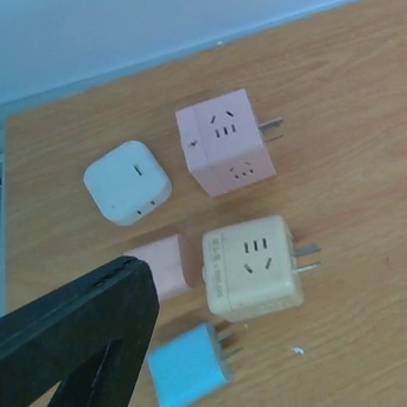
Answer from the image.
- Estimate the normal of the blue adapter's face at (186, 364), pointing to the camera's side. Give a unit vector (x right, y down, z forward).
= x=-0.33, y=-0.37, z=-0.87
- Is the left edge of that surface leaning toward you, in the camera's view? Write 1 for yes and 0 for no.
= 0
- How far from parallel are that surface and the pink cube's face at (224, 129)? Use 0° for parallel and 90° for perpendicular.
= 1 degree
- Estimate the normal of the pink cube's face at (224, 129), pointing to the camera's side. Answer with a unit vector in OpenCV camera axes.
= x=-0.32, y=-0.35, z=-0.88
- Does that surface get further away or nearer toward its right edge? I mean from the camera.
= nearer
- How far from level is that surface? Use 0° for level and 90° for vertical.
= 1 degree
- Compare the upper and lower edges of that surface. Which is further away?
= upper
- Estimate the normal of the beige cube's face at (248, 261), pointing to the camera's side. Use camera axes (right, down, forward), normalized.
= x=-0.32, y=-0.35, z=-0.88
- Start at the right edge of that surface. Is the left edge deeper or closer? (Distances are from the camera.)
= deeper
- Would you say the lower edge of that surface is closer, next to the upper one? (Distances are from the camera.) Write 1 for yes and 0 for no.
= 1
